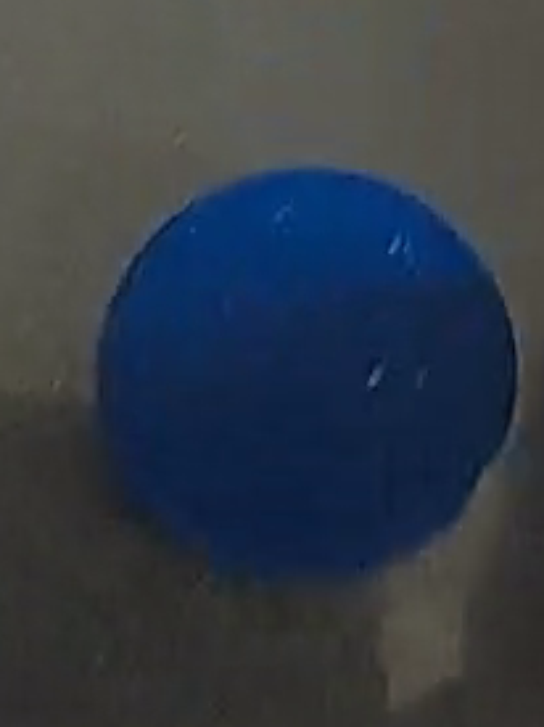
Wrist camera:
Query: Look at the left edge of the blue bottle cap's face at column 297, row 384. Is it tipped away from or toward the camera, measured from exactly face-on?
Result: Toward the camera.
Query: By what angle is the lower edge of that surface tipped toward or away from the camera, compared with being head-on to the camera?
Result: 3 degrees away from the camera.
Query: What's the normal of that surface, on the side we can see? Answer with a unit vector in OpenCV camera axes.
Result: [0.13, 0.04, -0.99]
